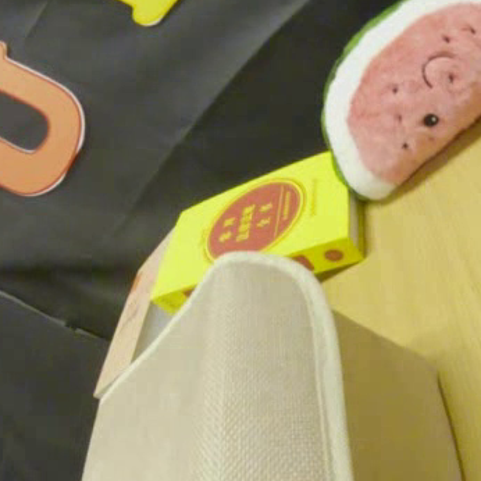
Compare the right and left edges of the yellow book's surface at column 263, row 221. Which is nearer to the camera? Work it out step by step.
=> Normal (right, down, forward): [-0.56, -0.60, -0.57]
Result: Right
